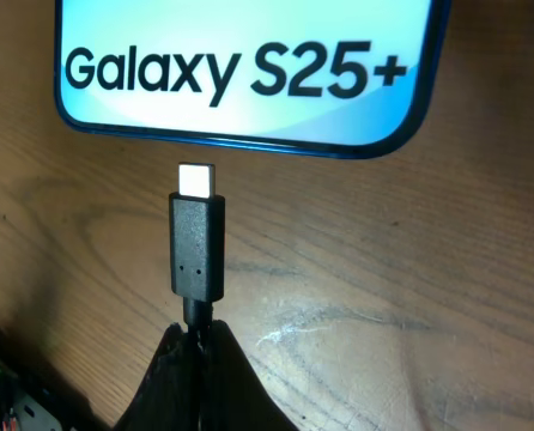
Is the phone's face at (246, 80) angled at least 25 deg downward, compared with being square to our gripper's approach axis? no
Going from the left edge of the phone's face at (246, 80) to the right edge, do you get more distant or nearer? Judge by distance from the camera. nearer
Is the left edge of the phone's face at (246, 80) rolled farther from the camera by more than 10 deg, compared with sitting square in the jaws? yes
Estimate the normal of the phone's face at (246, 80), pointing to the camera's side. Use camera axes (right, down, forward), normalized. (-0.21, 0.14, -0.97)
